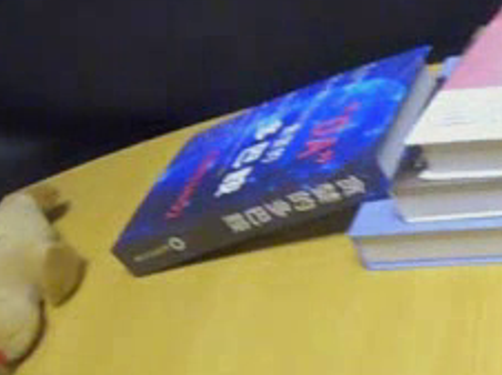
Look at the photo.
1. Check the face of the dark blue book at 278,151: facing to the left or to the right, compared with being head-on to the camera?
To the left.
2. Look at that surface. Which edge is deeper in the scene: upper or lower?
The upper edge.
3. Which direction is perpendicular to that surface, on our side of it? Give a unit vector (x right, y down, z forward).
x=-0.57, y=-0.73, z=-0.38
